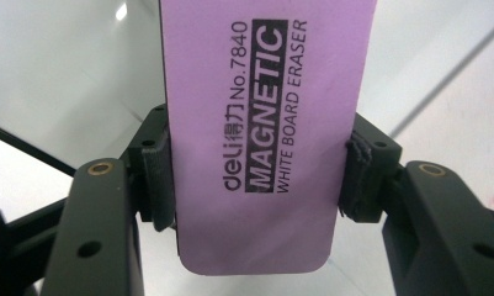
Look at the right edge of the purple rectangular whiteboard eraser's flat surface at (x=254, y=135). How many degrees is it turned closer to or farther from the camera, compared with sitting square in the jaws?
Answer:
farther from the camera by 1 degree
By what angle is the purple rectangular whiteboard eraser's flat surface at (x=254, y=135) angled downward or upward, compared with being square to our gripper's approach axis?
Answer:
downward by 2 degrees
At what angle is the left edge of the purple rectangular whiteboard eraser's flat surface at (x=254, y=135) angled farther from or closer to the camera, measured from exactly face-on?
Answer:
closer to the camera by 5 degrees
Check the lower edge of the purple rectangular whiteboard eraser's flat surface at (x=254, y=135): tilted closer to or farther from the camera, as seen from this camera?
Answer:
farther from the camera
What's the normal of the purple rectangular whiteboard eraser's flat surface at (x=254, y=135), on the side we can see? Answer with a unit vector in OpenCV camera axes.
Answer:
(0.06, 0.33, -0.94)
